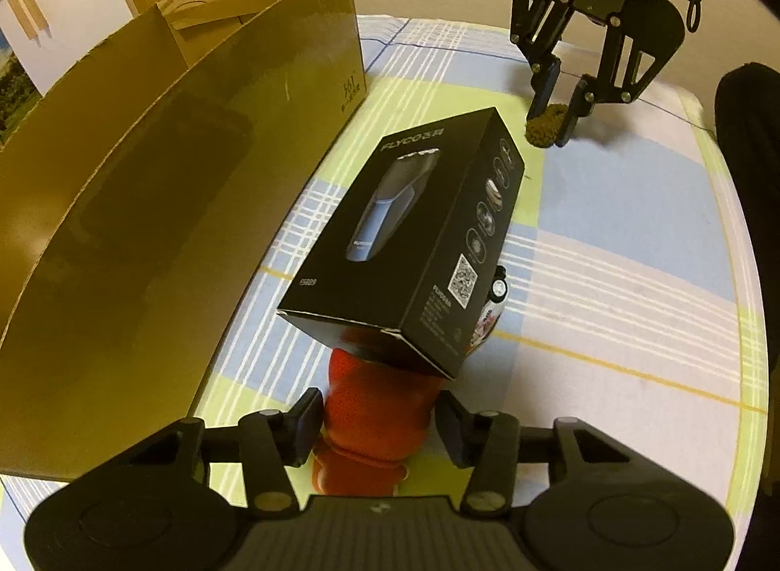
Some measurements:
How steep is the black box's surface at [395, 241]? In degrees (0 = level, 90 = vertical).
30°
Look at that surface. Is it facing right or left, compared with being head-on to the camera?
Left
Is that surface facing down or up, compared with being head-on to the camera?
Up
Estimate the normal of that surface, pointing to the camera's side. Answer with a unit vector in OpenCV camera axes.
x=-0.53, y=-0.54, z=-0.65
